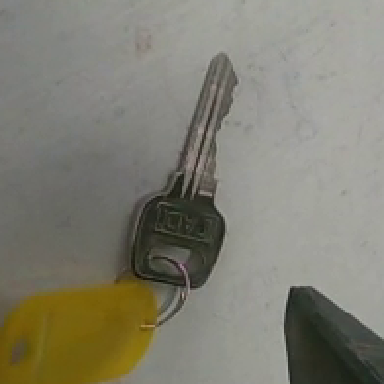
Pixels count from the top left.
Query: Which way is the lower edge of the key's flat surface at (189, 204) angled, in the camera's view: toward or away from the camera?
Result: away from the camera
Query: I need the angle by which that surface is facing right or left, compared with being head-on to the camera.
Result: right by 36 deg
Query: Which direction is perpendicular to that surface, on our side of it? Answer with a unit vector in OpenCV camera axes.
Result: [0.58, 0.15, -0.80]
